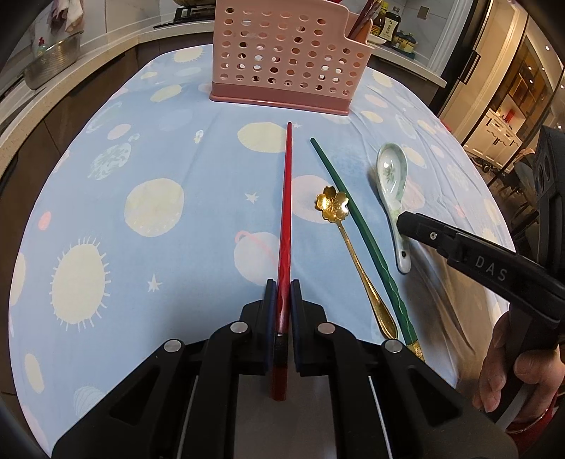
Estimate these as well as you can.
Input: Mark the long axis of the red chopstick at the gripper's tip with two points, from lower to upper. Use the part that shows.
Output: (279, 400) and (289, 122)
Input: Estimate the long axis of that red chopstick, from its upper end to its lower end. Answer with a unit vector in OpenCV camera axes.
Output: (-0.04, 0.84, -0.55)
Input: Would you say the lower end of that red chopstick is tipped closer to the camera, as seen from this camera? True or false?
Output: True
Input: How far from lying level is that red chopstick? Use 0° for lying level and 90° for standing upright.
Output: 2°
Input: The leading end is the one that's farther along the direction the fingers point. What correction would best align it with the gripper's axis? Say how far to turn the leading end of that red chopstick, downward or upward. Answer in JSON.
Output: {"turn": "down", "degrees": 42}
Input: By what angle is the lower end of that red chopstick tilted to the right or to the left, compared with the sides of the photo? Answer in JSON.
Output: {"direction": "left", "degrees": 2}
